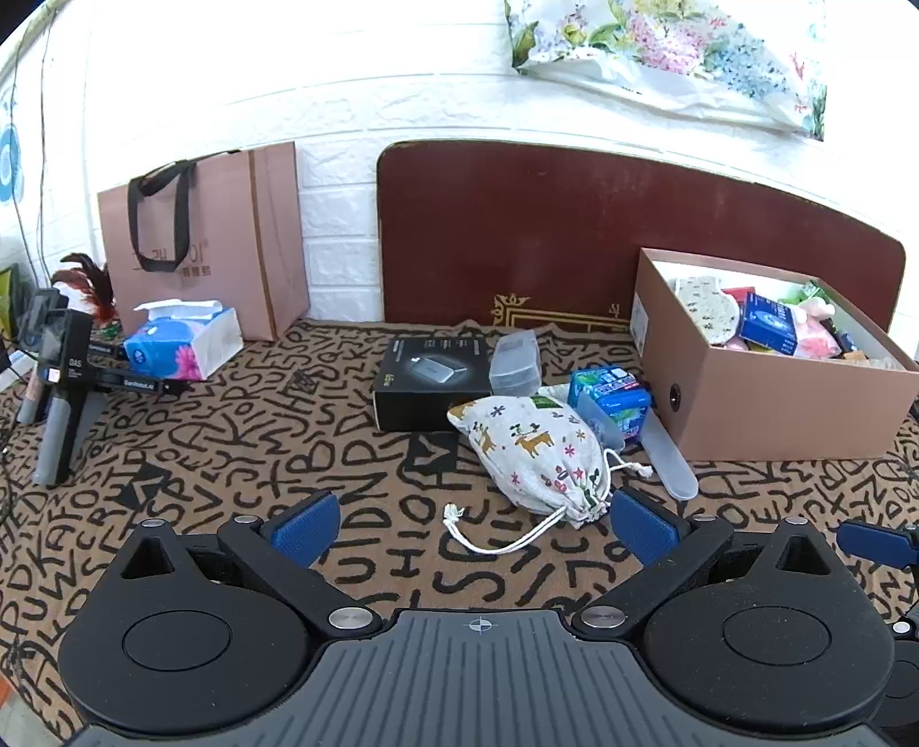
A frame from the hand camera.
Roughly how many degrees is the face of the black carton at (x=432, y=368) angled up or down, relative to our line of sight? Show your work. Normal (right, down, forward): x=0.00, y=-0.84, z=-0.54
Result: 58 degrees up.
